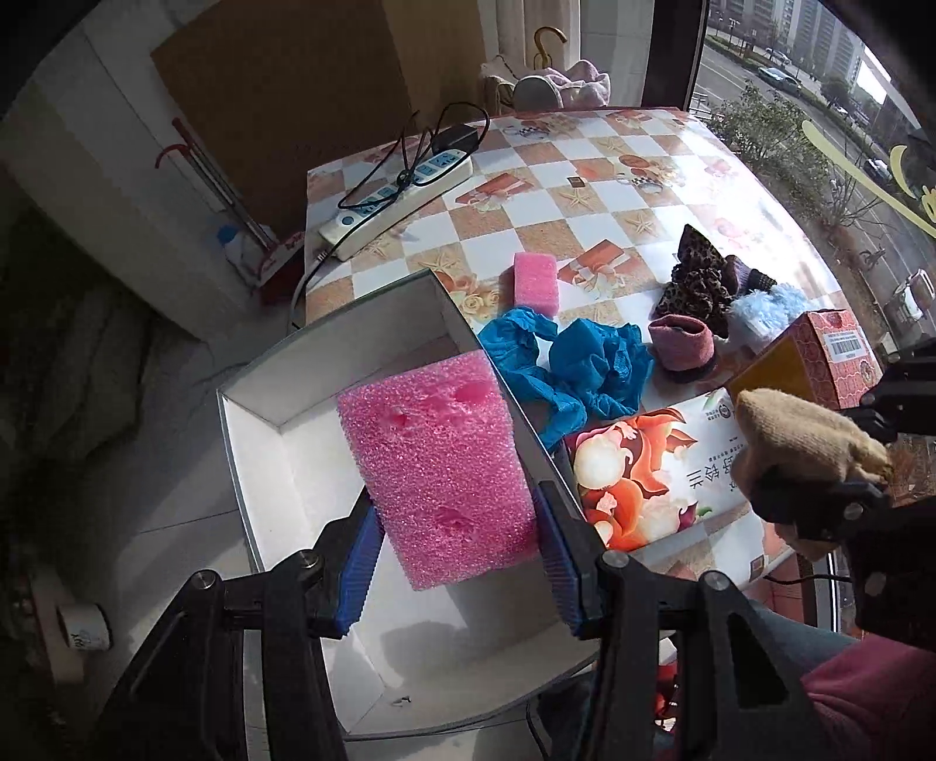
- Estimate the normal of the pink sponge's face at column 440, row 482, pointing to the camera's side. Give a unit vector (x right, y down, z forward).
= [0.11, 0.03, -0.99]
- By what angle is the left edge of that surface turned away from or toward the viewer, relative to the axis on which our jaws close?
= Toward the viewer by 4°
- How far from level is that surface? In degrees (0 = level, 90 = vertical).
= 27°
